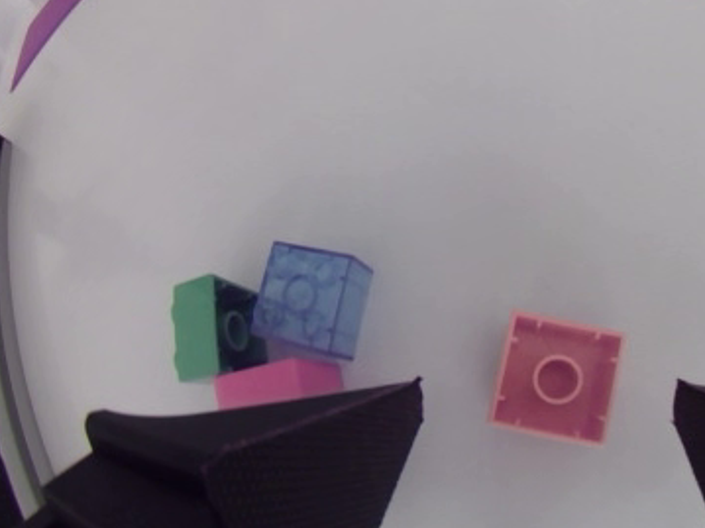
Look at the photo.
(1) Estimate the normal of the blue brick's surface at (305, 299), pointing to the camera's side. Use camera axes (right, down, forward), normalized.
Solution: x=-0.35, y=-0.26, z=-0.90
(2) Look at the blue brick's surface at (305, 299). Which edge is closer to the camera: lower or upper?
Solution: the lower edge
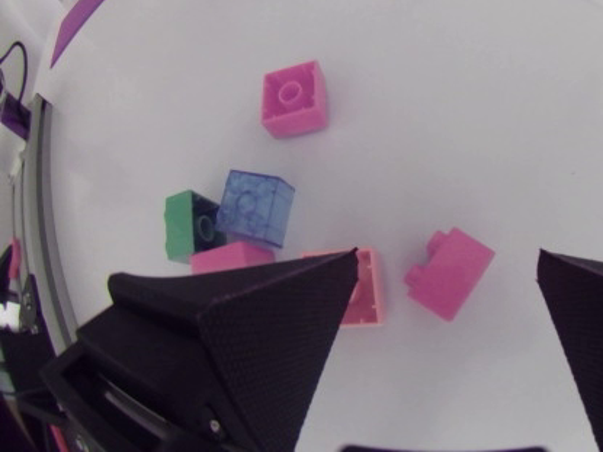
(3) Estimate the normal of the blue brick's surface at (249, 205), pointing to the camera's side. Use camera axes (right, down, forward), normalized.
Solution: x=-0.35, y=-0.20, z=-0.91
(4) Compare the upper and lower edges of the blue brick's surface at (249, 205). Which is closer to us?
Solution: the lower edge
